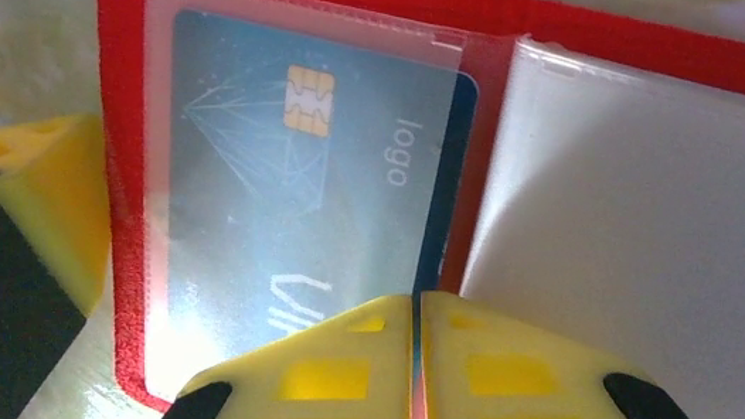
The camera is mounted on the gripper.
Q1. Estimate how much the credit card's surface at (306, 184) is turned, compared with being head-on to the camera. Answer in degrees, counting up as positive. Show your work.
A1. Normal (right, down, forward): x=-0.36, y=0.40, z=-0.84
Result: -24

